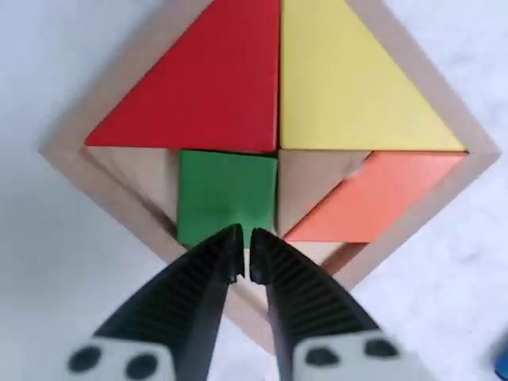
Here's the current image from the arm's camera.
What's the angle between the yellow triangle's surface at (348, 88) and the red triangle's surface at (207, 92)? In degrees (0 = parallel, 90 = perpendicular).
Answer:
2 deg
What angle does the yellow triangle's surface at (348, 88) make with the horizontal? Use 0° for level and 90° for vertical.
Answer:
3 deg
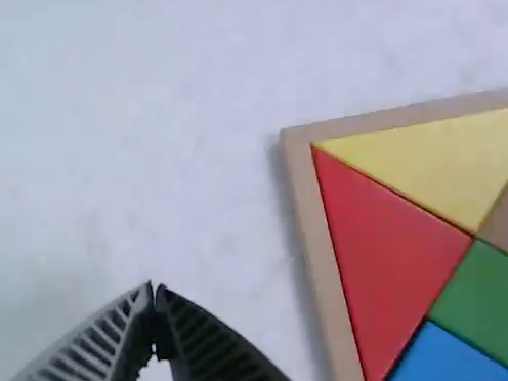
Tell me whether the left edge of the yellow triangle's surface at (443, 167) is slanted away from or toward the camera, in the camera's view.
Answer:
toward
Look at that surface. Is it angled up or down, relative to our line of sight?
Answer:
up
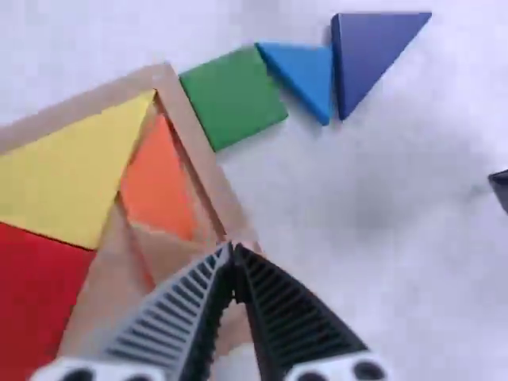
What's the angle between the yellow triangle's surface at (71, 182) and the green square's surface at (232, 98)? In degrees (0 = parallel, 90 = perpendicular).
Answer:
2 deg
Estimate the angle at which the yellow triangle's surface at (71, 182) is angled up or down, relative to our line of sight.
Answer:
up by 1 deg
